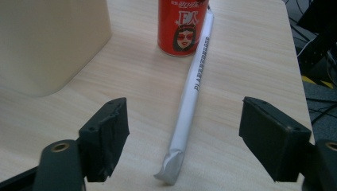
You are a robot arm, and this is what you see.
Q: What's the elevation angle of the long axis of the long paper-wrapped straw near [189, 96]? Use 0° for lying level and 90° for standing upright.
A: 2°
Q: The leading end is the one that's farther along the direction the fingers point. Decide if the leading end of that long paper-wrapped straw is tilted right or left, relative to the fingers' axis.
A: right
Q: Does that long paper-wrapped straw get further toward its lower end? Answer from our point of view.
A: no
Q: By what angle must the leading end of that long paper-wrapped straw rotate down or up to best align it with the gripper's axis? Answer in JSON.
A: {"turn": "down", "degrees": 34}
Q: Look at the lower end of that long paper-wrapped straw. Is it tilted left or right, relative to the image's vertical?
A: left
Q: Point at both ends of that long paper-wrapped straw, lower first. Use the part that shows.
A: [167, 184] and [212, 7]
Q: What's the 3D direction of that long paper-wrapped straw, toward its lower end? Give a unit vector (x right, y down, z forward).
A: (-0.27, 0.76, -0.59)
